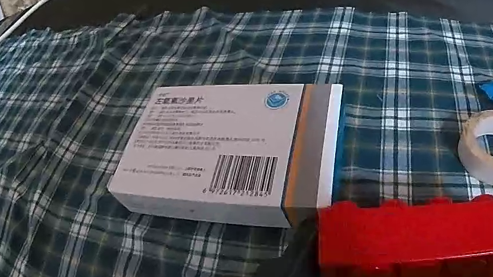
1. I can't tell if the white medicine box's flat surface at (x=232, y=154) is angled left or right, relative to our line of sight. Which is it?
left
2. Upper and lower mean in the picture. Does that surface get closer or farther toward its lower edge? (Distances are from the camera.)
closer
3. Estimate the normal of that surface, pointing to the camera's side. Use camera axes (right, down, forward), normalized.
(-0.25, -0.63, -0.73)
